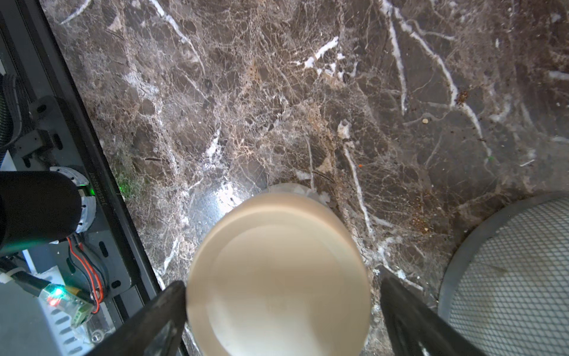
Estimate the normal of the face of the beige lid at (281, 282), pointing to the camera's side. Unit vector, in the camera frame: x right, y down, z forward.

x=-0.08, y=0.05, z=-1.00

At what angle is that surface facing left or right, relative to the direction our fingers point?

Left by 5°

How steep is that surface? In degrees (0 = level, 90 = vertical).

1°

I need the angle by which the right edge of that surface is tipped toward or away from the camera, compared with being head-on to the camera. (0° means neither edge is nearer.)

Toward the camera by 6°

